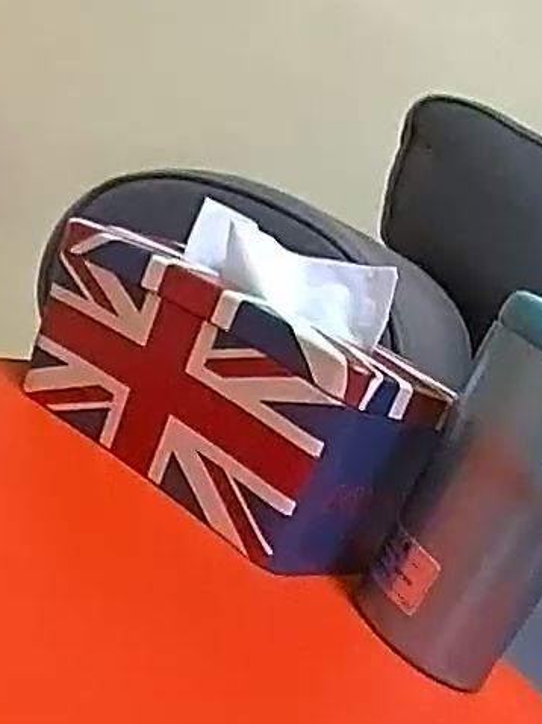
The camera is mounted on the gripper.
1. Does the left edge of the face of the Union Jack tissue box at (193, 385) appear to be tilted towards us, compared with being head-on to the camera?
no
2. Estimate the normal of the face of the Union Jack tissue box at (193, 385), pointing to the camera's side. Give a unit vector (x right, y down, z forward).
(-0.57, -0.09, -0.82)
